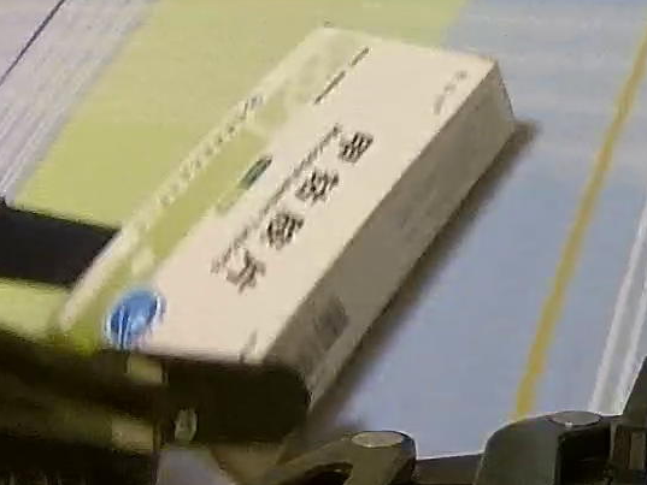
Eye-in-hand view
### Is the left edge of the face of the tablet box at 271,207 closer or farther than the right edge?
farther

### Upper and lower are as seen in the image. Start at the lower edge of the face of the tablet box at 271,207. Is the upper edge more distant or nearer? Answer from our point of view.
more distant

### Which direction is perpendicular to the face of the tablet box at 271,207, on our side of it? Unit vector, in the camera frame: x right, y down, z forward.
x=-0.36, y=-0.62, z=-0.69

